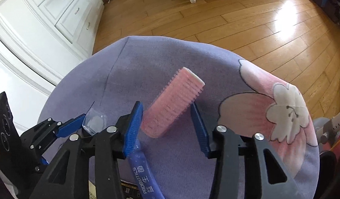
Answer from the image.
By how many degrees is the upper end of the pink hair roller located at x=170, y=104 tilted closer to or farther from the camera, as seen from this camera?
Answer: Closer by 16°.
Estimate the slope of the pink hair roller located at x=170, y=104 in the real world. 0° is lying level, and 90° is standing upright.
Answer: 16°.
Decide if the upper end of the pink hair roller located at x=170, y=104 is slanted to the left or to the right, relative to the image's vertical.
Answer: Right.
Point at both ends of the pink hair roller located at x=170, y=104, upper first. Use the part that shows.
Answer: x=194, y=73 and x=145, y=134
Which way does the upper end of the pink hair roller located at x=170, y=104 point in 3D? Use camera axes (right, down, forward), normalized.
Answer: [0.61, -0.76, -0.23]
